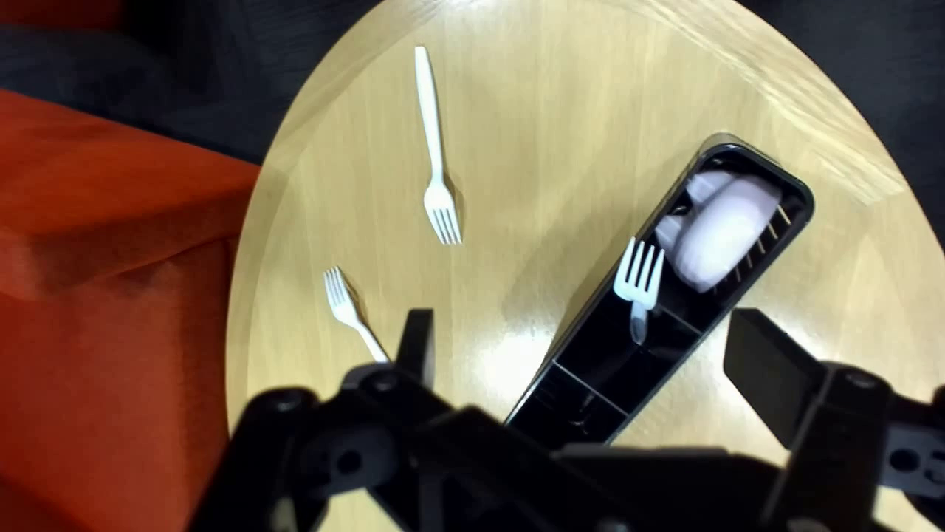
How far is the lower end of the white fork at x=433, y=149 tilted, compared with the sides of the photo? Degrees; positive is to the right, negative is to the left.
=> 7
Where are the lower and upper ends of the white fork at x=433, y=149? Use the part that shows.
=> x=444, y=245 and x=421, y=46
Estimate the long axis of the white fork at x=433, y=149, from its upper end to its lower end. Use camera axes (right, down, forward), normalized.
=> (0.10, 0.97, 0.20)
